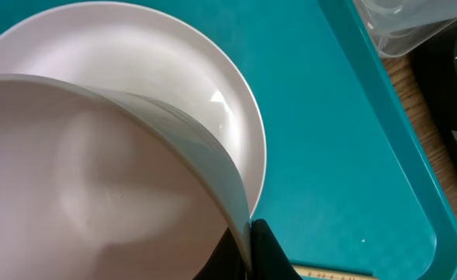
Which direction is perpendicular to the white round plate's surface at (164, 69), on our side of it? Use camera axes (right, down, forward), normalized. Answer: (0.10, 0.15, -0.98)
